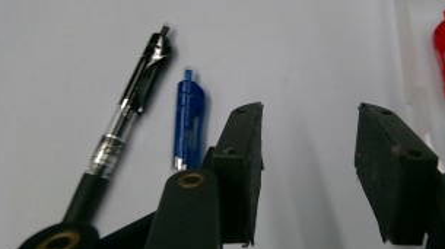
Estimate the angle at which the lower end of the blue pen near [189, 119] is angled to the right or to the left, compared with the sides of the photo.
Left by 3 degrees.
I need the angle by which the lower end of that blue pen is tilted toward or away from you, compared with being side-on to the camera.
Toward by 18 degrees.
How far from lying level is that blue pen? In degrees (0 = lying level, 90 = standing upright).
3 degrees.
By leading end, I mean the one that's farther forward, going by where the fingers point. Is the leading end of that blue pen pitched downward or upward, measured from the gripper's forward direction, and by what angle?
Up by 52 degrees.
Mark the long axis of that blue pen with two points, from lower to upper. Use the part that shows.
[186, 171] and [191, 69]
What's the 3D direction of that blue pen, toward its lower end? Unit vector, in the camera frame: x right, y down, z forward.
x=-0.01, y=0.96, z=-0.30
